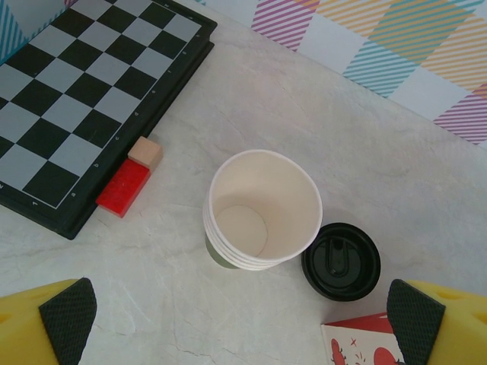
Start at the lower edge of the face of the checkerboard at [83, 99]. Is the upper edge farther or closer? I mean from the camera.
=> Farther
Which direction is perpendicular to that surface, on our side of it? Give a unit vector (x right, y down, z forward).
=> x=0.21, y=-0.38, z=-0.90
